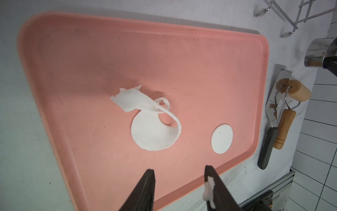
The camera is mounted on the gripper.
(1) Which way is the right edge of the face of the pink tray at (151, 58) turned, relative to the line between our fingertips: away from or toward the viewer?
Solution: away
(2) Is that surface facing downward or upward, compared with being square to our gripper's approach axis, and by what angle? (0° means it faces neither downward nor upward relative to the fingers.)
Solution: up by 13°
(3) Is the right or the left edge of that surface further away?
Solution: right
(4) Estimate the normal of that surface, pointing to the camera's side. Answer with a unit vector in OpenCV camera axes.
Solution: [0.41, 0.21, -0.89]
